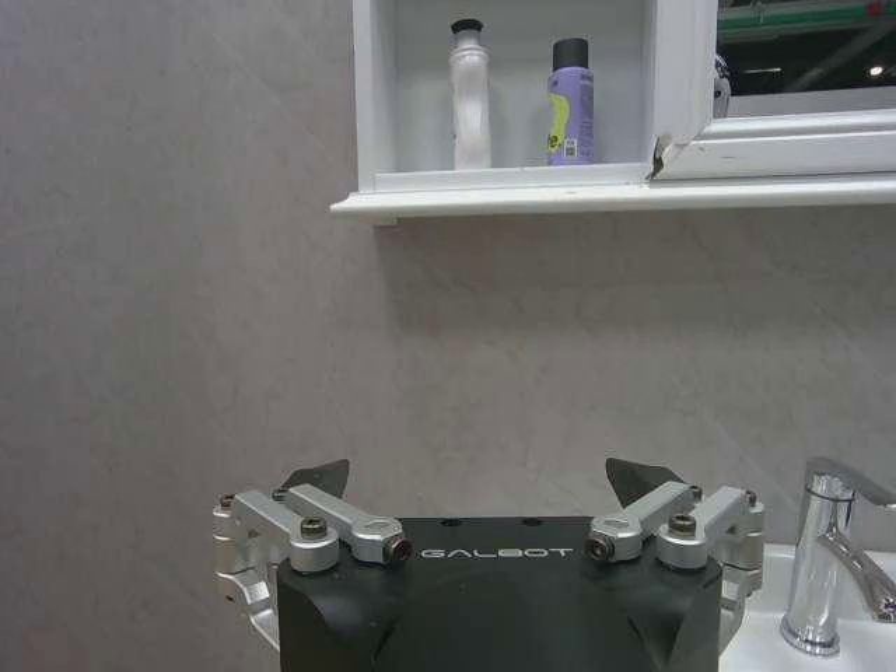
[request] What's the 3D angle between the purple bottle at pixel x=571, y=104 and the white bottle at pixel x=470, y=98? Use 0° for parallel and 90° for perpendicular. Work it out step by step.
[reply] Ends: upper x=569, y=39; lower x=572, y=165
Axis, lower to upper (right, down, forward): [-0.04, -1.00, -0.06]
Other ends: upper x=468, y=19; lower x=473, y=169
Other axis, lower to upper: [-0.04, -1.00, -0.07]
Result: 1 degree
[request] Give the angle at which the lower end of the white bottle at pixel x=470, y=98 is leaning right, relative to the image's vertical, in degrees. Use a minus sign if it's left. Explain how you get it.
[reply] Ends: lower x=473, y=169; upper x=468, y=19
Result: 2
